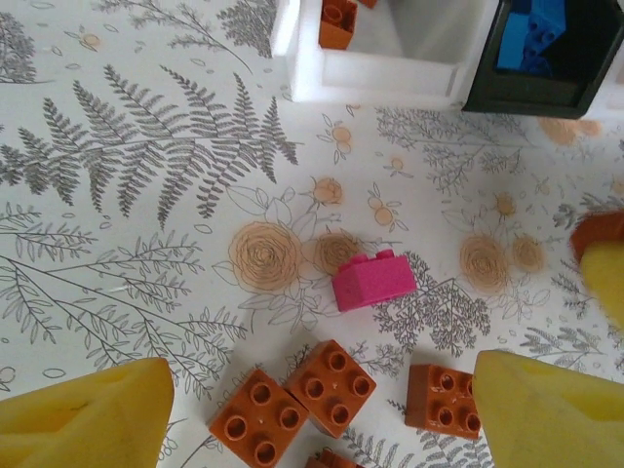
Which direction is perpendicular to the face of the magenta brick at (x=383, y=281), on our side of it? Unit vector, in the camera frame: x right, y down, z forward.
x=0.31, y=-0.33, z=-0.89

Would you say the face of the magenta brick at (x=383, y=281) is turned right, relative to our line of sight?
Yep.

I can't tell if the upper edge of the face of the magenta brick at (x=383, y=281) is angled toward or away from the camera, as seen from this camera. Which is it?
Away.

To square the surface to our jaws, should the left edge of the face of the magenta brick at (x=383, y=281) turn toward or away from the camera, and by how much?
Turn it 19° away from the camera.

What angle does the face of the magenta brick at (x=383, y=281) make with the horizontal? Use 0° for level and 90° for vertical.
0°.

